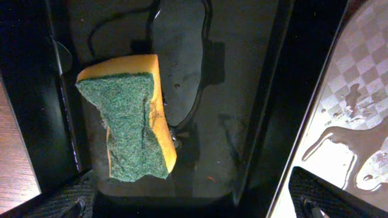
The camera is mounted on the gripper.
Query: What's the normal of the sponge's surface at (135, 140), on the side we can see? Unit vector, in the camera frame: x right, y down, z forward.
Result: (0.07, 0.41, -0.91)
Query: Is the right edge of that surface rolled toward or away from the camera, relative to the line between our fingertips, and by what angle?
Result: 4 deg away from the camera
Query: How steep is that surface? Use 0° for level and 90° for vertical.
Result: 2 deg
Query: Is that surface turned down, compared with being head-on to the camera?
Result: yes
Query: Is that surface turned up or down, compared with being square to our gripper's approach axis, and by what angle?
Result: 2 deg up
